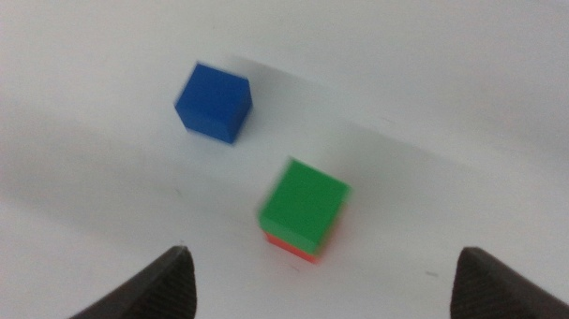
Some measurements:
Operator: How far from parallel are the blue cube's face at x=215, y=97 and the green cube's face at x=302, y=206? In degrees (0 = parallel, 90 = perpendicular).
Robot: 7 degrees
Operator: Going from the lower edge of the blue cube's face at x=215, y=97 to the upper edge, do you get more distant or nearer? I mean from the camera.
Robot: more distant
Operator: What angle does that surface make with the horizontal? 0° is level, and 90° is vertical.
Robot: 1 degree
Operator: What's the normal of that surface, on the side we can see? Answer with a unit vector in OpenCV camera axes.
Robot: (0.05, -0.36, -0.93)
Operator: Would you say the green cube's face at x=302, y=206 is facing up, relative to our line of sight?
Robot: yep
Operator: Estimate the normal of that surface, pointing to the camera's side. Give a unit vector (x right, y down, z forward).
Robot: (-0.04, -0.28, -0.96)
